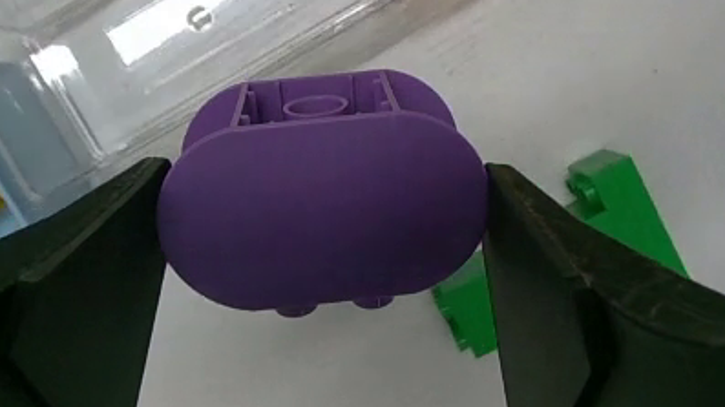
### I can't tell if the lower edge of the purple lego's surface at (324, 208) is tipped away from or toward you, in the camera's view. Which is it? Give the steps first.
Normal (right, down, forward): [0.09, 0.41, -0.91]
Result: away

